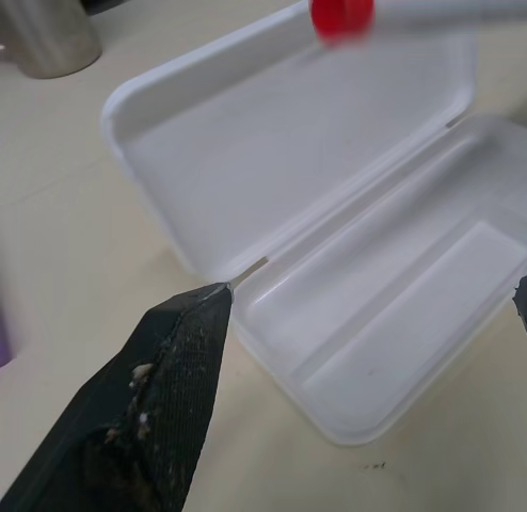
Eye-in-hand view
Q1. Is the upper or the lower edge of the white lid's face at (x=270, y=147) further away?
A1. the lower edge

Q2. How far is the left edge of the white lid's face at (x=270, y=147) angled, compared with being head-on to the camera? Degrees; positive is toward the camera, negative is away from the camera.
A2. 34

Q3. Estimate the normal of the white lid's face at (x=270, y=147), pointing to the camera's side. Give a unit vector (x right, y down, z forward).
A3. x=0.54, y=0.39, z=-0.75

